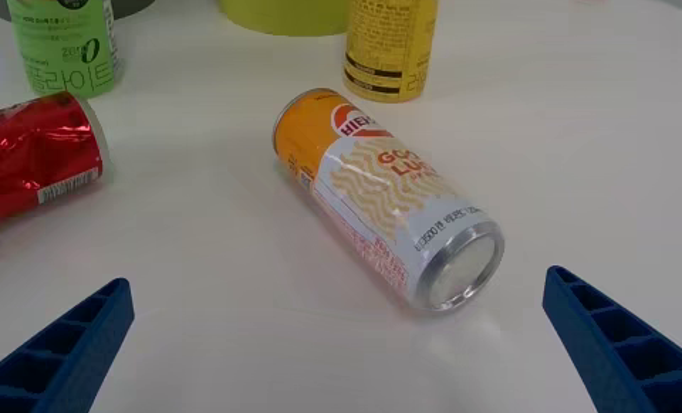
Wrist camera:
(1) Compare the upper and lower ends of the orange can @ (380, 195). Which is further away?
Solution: Upper
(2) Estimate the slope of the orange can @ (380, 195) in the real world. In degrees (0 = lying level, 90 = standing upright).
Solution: 2 degrees
